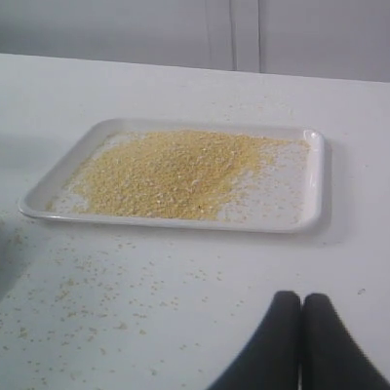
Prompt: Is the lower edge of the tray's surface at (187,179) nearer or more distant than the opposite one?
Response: nearer

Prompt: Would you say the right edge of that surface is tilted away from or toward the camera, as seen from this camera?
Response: toward the camera

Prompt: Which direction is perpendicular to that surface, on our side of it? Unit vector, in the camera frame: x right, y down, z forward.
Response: (-0.11, -0.81, -0.57)

